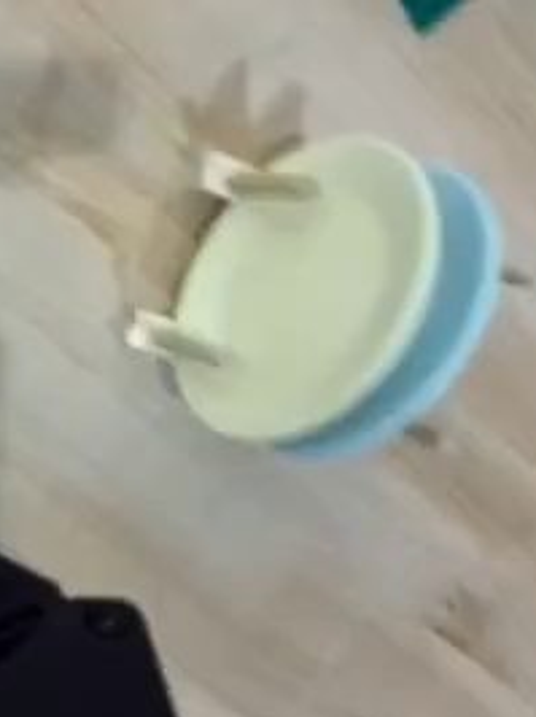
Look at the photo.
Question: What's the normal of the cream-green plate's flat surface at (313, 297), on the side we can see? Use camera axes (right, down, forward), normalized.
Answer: x=-0.70, y=-0.31, z=-0.64

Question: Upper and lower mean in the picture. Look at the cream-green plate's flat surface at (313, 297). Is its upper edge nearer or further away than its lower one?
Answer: Further away.

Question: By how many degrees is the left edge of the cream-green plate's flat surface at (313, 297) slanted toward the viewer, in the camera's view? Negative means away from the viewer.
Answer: -46

